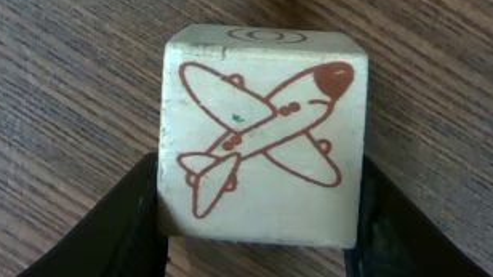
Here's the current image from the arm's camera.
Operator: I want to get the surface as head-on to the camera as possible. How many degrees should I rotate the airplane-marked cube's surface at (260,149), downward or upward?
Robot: turn it 15° up
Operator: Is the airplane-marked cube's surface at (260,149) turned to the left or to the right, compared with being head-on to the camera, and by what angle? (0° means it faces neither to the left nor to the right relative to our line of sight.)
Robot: 2° left
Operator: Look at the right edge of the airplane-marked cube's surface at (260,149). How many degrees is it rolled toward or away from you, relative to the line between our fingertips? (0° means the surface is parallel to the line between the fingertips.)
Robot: 2° toward
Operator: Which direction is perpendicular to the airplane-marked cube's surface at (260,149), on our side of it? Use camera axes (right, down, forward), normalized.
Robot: (-0.07, 0.25, -0.97)
